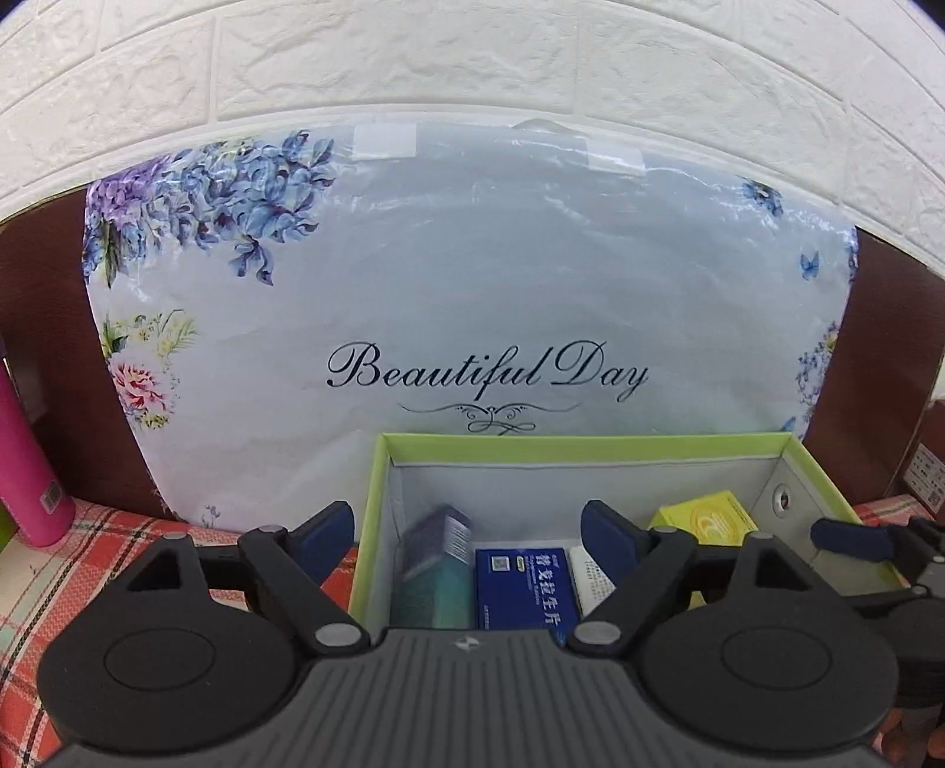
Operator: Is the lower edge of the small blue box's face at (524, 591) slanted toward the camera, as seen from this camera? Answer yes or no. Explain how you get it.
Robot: Normal (right, down, forward): x=0.03, y=-0.87, z=-0.49
Result: Yes
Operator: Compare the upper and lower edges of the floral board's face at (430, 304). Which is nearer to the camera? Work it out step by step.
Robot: Normal (right, down, forward): x=0.04, y=0.46, z=-0.89
Result: Upper
